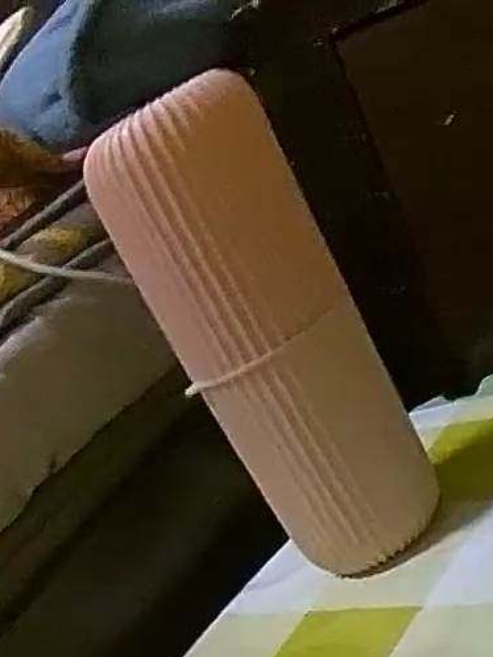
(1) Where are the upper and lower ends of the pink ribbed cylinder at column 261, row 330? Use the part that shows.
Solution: column 135, row 113 and column 399, row 550
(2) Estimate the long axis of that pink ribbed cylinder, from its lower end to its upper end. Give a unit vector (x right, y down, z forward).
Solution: (-0.53, -0.82, -0.20)
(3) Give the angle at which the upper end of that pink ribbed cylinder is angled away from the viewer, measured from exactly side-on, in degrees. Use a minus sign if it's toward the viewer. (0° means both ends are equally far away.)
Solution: -13
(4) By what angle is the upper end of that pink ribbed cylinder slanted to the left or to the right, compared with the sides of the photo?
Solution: To the left by 31°
